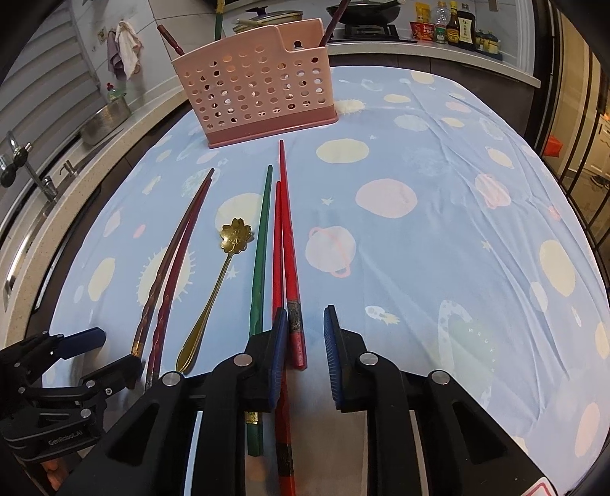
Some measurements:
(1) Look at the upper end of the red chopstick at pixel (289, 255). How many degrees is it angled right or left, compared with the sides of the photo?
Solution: left by 5 degrees
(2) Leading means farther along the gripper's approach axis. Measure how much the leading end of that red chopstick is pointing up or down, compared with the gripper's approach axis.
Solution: up by 39 degrees
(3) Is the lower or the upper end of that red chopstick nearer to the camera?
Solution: lower
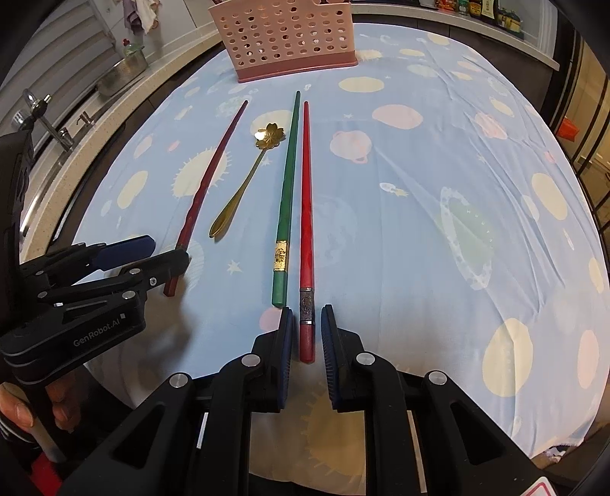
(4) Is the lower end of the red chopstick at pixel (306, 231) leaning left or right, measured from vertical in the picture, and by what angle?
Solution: 0 degrees
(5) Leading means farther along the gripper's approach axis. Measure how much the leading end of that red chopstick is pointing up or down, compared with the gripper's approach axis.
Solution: up by 50 degrees
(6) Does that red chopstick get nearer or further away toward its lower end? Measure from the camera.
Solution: nearer
